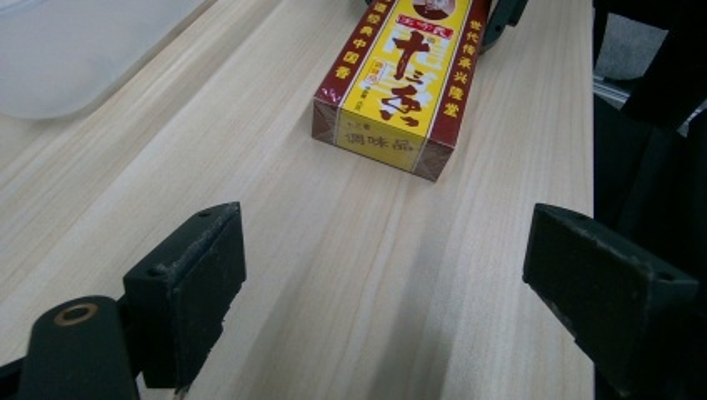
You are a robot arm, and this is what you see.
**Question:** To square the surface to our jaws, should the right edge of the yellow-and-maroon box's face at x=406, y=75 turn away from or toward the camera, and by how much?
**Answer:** Turn it toward the camera by 8 degrees.

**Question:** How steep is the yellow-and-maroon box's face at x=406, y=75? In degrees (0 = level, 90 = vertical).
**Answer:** 1 degree.

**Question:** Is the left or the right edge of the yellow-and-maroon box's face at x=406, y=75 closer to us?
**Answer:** Left.

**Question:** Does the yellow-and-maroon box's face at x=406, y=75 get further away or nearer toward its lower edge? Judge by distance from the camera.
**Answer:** Nearer.

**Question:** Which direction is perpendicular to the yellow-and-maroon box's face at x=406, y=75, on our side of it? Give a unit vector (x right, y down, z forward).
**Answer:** x=0.13, y=-0.48, z=-0.86

